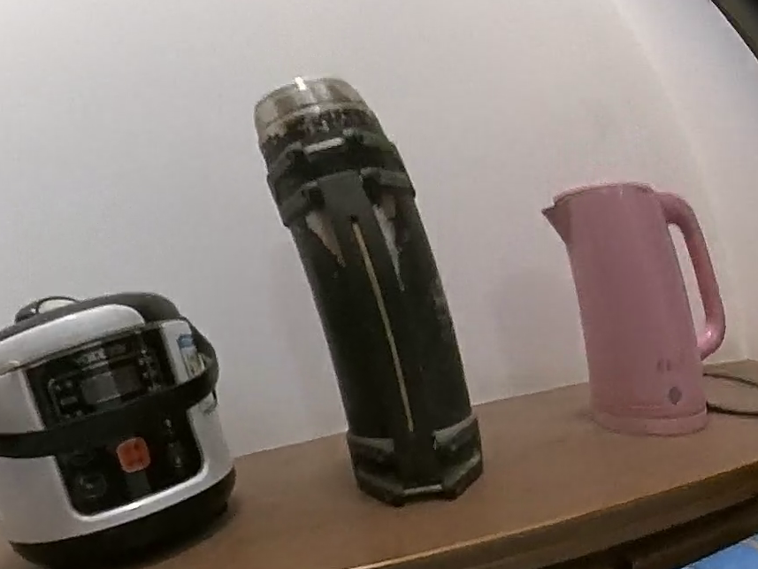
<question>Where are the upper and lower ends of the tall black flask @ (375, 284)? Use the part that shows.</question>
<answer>(295, 79) and (421, 501)</answer>
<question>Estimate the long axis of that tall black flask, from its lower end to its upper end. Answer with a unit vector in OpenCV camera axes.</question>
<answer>(-0.24, -0.97, 0.06)</answer>
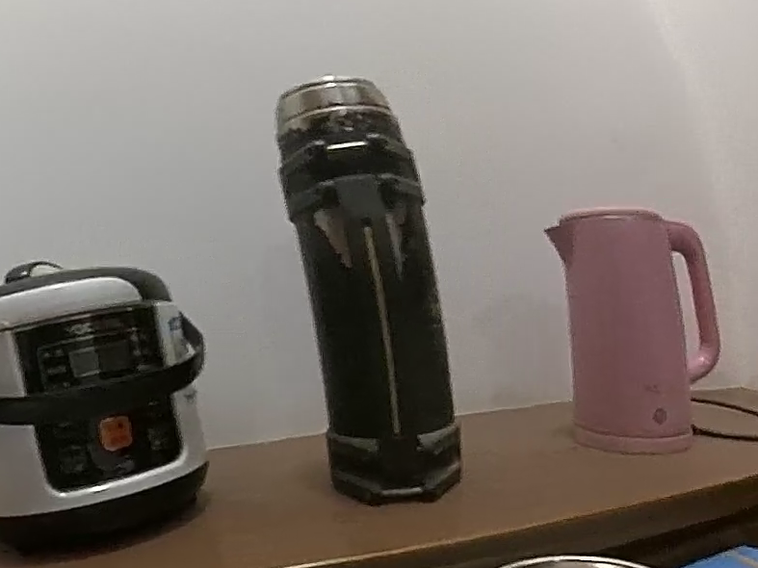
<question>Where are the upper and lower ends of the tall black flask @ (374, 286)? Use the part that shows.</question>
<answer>(326, 77) and (396, 502)</answer>
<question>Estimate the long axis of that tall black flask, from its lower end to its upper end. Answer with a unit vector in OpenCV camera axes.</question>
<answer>(-0.13, -0.99, 0.08)</answer>
